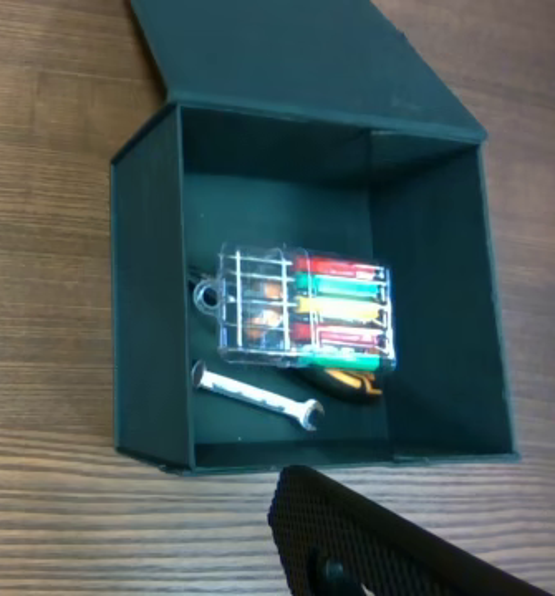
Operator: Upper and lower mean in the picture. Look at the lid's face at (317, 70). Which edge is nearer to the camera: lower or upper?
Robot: Lower.
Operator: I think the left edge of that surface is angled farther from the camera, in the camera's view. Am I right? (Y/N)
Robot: N
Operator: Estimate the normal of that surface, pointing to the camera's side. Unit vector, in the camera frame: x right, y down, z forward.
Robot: [0.52, -0.55, -0.65]
